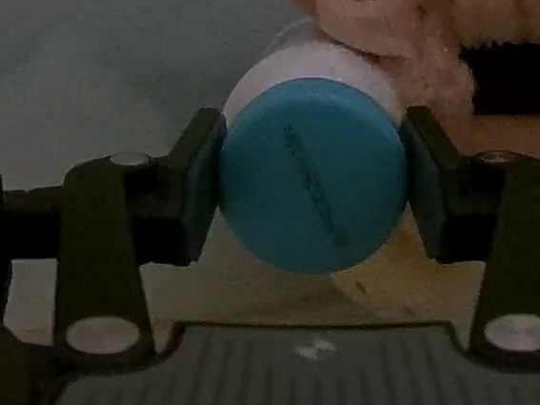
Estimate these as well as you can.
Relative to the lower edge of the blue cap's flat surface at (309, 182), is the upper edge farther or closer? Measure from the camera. Closer
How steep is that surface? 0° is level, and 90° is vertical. 39°
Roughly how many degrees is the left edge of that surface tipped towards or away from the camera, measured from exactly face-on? 3° away from the camera
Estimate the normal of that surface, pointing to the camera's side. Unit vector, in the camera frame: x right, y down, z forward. x=-0.11, y=0.32, z=-0.94
